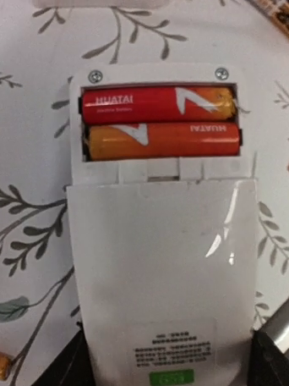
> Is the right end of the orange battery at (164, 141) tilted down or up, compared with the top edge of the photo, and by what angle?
2° up.
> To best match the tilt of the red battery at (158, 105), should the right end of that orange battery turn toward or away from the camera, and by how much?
0°.
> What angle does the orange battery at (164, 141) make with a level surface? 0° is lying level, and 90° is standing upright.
2°.
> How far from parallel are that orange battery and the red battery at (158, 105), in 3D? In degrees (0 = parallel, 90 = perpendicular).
1°.
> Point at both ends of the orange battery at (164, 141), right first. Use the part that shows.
(240, 139) and (87, 145)
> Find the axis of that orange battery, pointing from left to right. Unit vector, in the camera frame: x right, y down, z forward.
[1.00, -0.05, 0.00]
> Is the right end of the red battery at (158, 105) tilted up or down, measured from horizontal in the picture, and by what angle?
2° up.
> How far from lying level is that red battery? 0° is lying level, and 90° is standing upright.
2°.
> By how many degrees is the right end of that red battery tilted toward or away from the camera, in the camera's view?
4° away from the camera.
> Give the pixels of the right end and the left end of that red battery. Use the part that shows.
(235, 104) and (81, 110)
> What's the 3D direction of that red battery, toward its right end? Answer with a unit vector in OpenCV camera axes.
[1.00, -0.06, 0.00]
